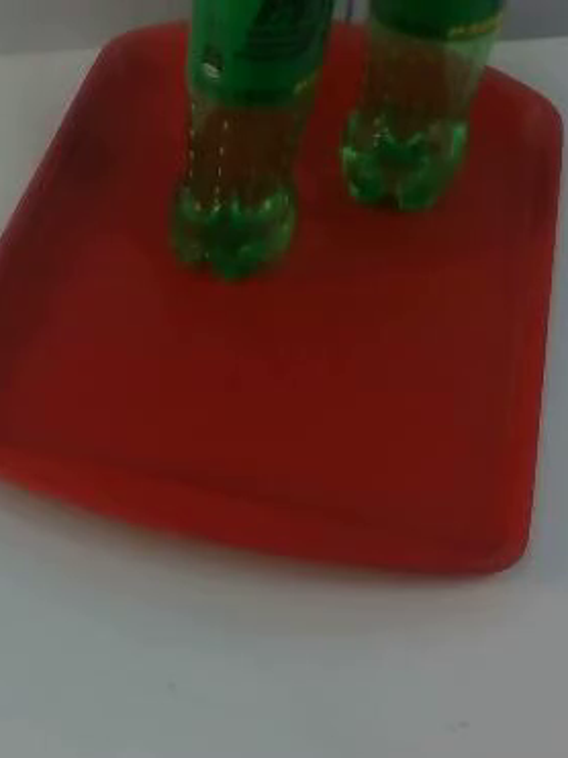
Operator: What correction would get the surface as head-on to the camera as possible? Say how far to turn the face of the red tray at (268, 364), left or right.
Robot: turn it left by 12°
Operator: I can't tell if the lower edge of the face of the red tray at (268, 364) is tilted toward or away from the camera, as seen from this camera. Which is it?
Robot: toward
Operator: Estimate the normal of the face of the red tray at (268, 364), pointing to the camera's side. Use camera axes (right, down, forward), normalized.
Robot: x=0.15, y=-0.71, z=-0.68
